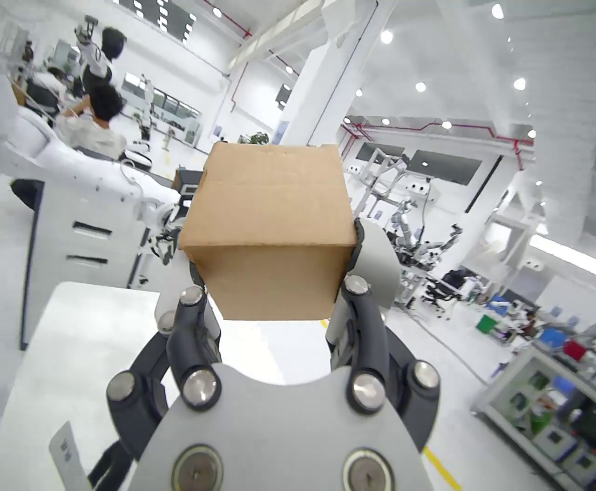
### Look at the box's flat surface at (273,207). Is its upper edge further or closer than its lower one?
Further

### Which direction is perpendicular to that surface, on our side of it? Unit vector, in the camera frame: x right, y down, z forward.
(0.06, -0.56, -0.83)

